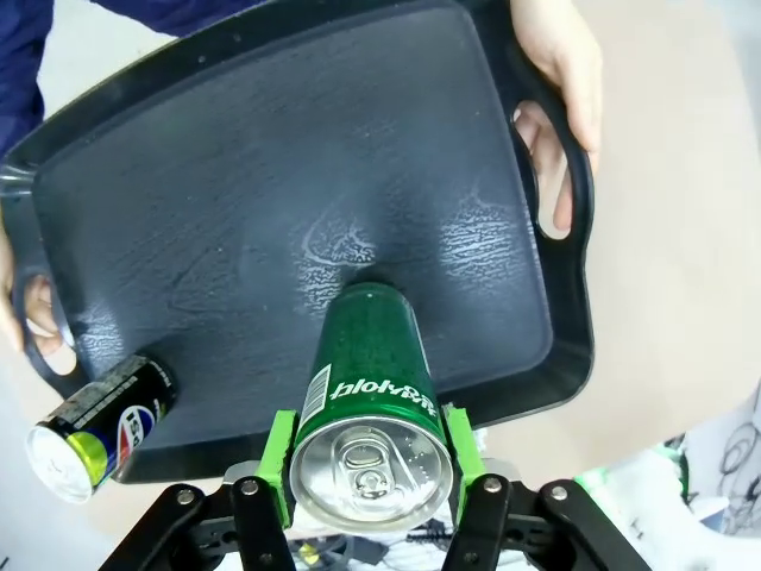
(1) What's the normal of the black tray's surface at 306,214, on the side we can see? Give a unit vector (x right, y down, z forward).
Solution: (0.01, 0.24, -0.97)
